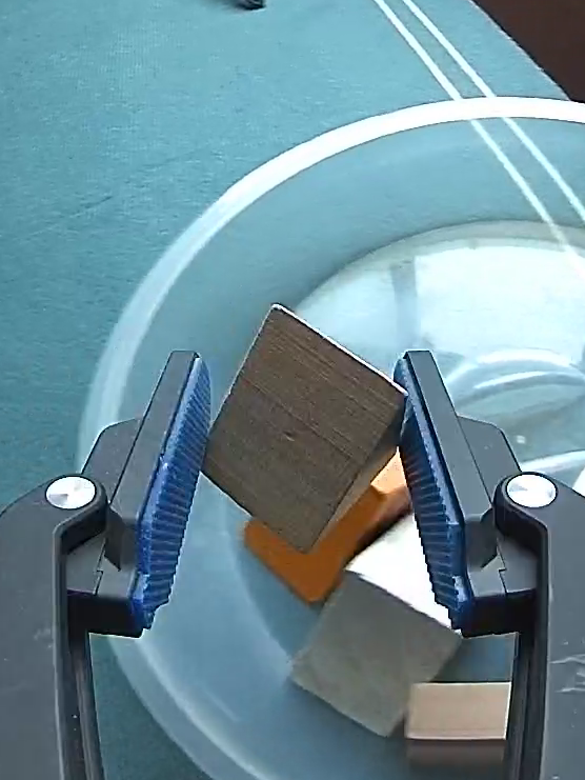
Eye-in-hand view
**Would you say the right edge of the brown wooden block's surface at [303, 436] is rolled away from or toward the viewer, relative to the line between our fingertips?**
toward the viewer

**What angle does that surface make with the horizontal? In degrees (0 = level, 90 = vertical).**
44 degrees

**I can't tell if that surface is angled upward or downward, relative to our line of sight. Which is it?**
downward

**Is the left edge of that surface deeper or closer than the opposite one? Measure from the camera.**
deeper

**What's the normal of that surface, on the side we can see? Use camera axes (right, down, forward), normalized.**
x=-0.48, y=0.21, z=-0.85

